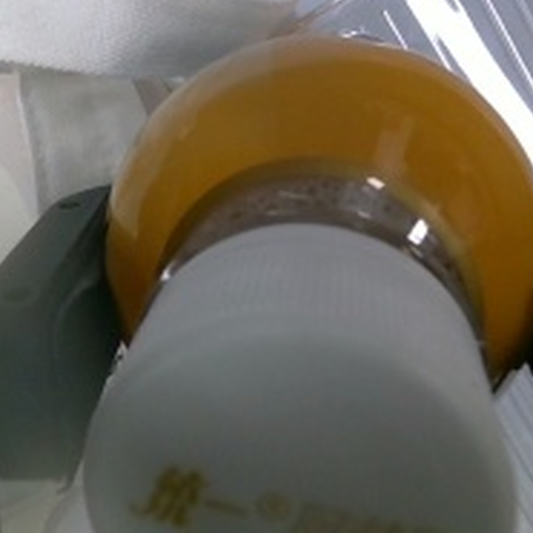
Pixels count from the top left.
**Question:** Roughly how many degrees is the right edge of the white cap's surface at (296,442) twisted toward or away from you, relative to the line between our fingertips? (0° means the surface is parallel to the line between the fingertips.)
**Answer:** toward by 7 deg

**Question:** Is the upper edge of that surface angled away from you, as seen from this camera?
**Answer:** nope

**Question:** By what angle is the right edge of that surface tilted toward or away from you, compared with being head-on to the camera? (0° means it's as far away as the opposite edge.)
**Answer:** toward by 3 deg

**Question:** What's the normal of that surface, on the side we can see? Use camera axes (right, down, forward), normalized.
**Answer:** [-0.09, 0.21, -0.97]

